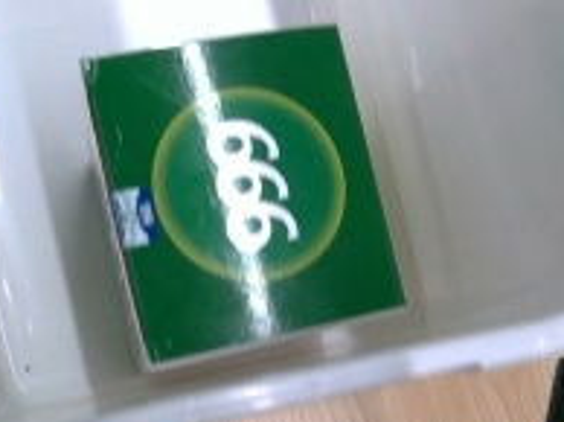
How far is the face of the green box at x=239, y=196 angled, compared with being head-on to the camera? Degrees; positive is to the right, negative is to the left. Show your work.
Normal (right, down, forward): x=0.24, y=-0.27, z=-0.93
Result: 11
